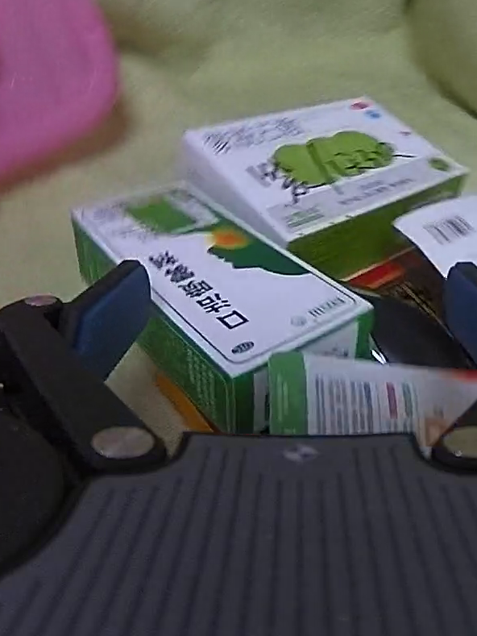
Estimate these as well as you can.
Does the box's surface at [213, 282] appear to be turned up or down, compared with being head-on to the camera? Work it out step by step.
Normal (right, down, forward): [-0.04, -0.76, -0.64]
Result: Up
